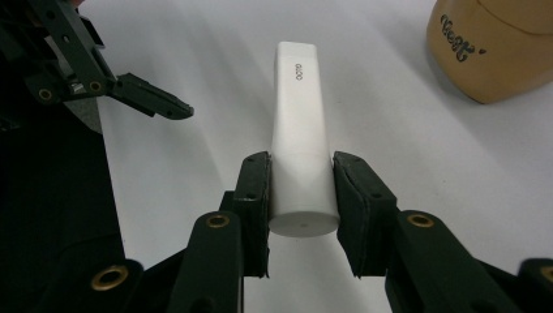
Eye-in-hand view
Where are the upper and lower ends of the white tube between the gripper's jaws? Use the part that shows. (x=295, y=41) and (x=303, y=236)
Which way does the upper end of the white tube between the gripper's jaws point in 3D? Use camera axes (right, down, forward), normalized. (0.00, -0.86, 0.51)
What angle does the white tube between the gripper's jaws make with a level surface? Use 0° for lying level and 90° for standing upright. 7°.
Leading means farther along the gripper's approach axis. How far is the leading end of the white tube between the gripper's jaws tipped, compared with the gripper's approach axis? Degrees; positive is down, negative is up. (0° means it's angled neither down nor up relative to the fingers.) -42
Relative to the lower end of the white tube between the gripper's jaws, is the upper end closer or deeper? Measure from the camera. Deeper.
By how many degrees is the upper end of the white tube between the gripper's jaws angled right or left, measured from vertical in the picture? 3° left.
